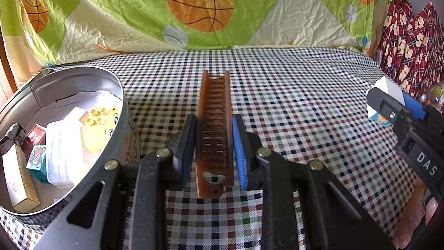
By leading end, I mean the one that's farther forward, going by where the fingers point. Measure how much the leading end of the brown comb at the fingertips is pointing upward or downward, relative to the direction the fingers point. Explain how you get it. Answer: Ends: upper column 215, row 70; lower column 213, row 198
Axis, lower to upper (right, down, forward): x=0.00, y=-0.95, z=0.32
Fingers: x=-0.05, y=-0.52, z=0.85
Result: 40 degrees up.
